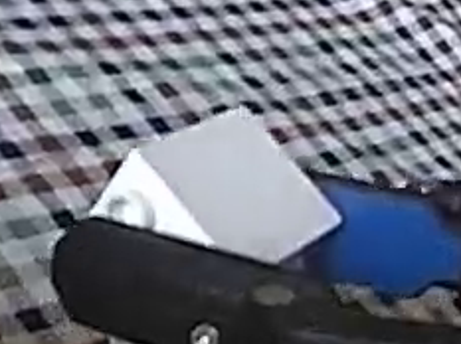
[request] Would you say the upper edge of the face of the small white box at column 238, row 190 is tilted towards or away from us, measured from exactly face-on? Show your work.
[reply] Normal (right, down, forward): (0.52, -0.65, -0.55)
Result: away
